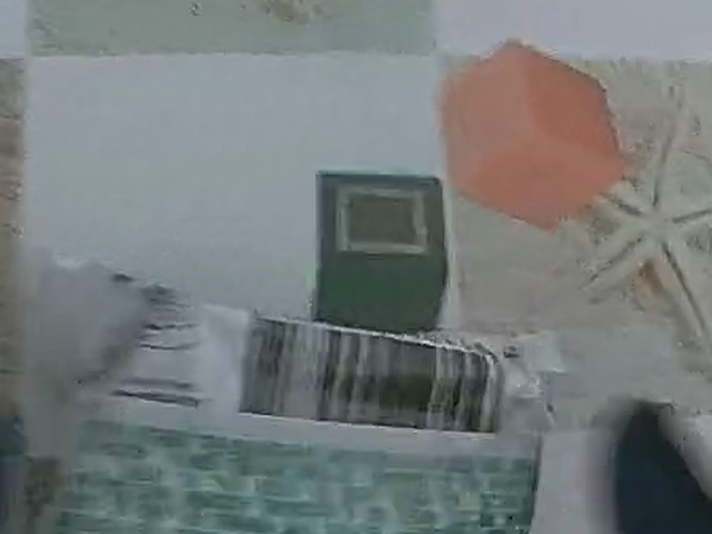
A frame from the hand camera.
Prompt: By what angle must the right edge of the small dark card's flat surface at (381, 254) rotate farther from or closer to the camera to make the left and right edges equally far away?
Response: Turn it closer to the camera by 11 degrees

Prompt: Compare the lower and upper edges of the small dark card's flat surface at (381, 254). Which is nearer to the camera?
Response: The lower edge

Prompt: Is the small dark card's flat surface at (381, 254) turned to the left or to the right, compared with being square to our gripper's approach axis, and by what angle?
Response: To the right by 6 degrees

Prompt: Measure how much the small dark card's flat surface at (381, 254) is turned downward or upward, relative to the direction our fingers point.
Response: Upward by 32 degrees

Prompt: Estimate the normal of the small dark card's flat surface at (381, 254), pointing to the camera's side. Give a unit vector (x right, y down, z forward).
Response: (0.16, -0.19, -0.97)

